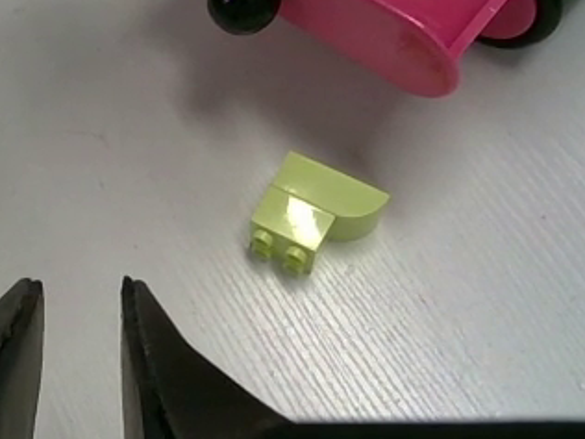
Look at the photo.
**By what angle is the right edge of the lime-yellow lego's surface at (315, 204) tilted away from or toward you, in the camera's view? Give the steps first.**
Normal (right, down, forward): (0.05, -0.37, -0.93)
Result: 5 deg away

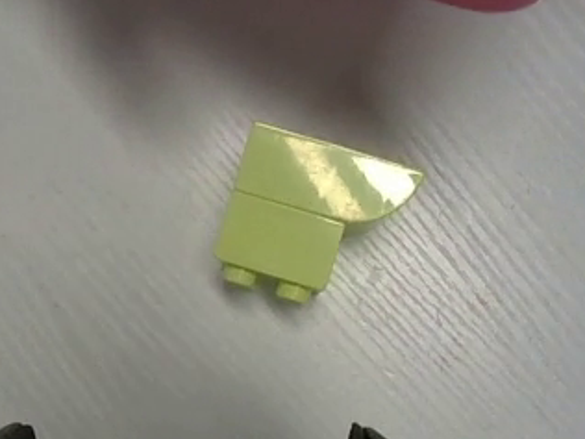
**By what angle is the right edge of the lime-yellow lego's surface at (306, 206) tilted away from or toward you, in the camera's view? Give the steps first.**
Normal (right, down, forward): (0.01, -0.14, -0.99)
Result: 2 deg away

